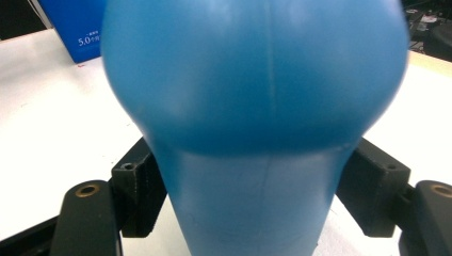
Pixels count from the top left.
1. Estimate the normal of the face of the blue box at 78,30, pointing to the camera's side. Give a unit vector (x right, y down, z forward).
[0.60, 0.52, -0.60]
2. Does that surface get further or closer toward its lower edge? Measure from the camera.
further
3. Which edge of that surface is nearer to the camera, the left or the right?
left
